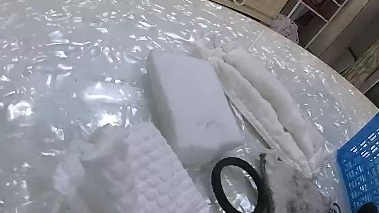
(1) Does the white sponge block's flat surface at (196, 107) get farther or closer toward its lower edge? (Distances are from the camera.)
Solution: closer
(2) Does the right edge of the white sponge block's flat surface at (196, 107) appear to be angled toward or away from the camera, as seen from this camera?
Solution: away from the camera
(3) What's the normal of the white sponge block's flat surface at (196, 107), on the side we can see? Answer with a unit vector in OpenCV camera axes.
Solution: (0.43, -0.61, -0.67)
